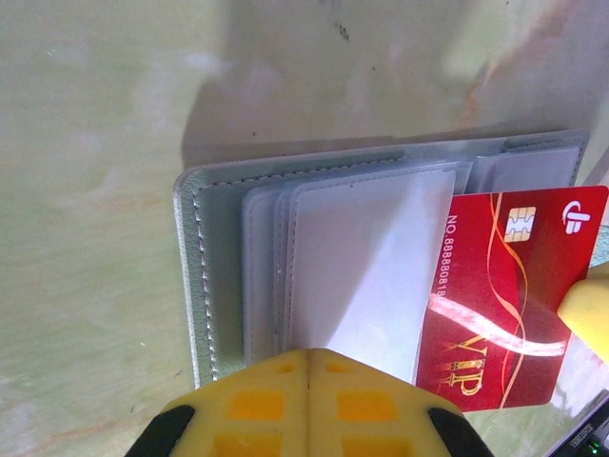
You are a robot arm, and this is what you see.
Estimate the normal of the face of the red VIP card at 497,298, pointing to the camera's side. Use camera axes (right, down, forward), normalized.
[0.14, 0.37, -0.92]

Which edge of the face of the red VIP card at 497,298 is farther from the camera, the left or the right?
Right.

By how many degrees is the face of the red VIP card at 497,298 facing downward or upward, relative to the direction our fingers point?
7 deg up.

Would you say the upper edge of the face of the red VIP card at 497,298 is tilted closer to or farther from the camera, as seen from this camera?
Closer.

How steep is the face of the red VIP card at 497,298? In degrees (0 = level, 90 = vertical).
24 deg.

